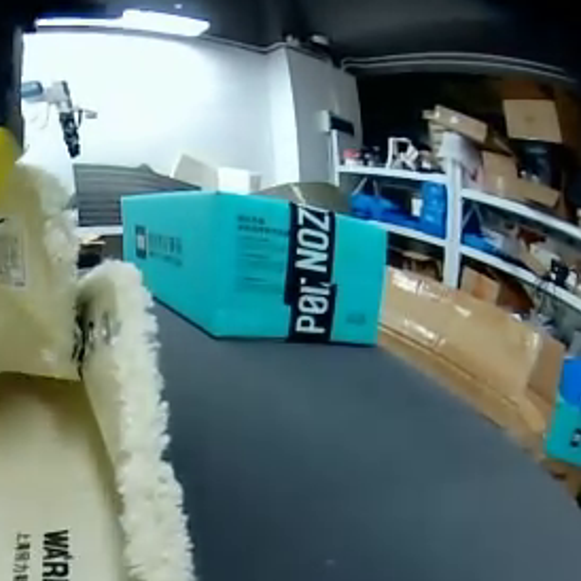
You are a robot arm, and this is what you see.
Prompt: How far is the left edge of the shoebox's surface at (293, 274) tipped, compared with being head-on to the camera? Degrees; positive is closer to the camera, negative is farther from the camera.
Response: 35

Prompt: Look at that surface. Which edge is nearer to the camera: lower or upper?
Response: Upper

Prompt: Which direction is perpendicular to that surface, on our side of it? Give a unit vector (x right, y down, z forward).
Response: [0.55, 0.21, -0.81]

